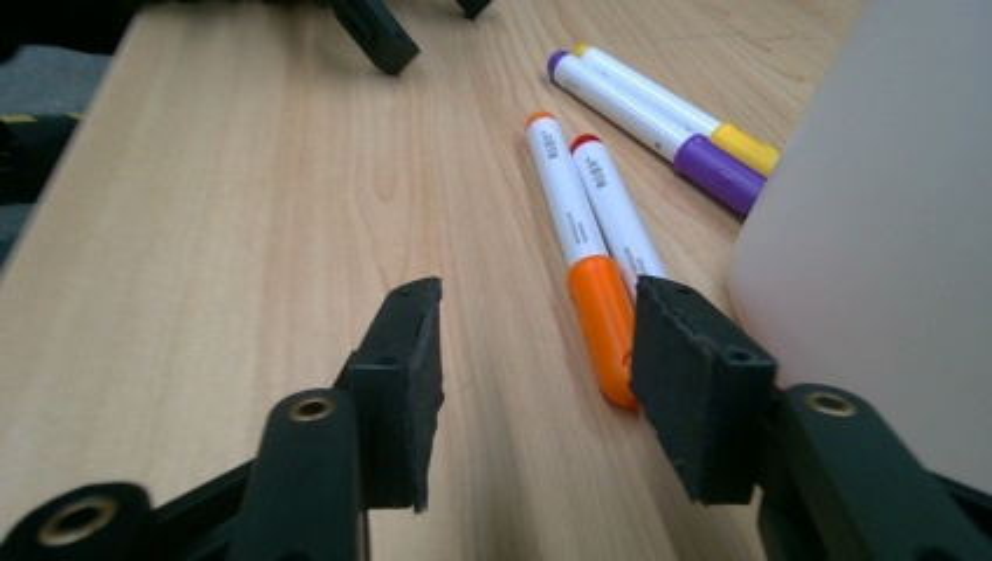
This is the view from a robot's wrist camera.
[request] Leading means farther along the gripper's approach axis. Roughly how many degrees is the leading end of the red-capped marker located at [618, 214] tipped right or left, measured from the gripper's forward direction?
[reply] left by 13°
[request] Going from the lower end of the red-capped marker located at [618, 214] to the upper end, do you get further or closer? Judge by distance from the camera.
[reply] further
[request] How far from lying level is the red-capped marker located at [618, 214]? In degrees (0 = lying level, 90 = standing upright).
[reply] 0°
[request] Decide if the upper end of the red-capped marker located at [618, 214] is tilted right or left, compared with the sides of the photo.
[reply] left
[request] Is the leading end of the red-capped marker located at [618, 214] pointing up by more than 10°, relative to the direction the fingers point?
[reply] yes
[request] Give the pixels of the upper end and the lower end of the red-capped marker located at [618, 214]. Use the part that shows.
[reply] [580, 135] and [655, 292]
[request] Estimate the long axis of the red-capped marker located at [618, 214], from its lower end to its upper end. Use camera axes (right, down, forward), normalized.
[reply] [-0.18, -0.77, 0.61]
